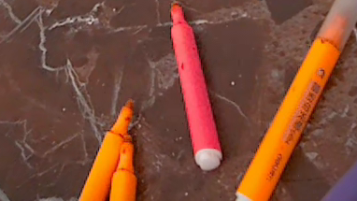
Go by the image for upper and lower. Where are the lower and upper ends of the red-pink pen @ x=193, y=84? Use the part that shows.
x=212, y=170 and x=175, y=3
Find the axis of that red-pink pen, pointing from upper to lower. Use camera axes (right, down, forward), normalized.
(0.15, 0.79, -0.59)
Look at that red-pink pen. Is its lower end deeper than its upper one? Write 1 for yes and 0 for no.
0
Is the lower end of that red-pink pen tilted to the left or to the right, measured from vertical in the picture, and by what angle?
12 degrees to the right
